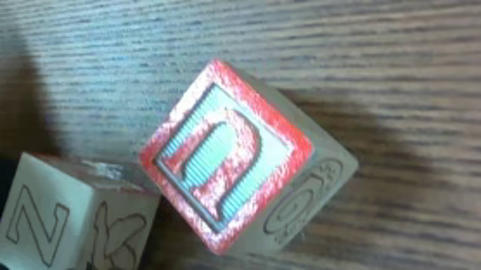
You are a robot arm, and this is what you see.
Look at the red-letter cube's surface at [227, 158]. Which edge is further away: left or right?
left
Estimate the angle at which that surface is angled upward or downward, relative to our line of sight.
up by 6 degrees
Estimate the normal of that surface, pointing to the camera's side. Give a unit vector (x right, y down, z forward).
x=-0.44, y=-0.12, z=-0.89
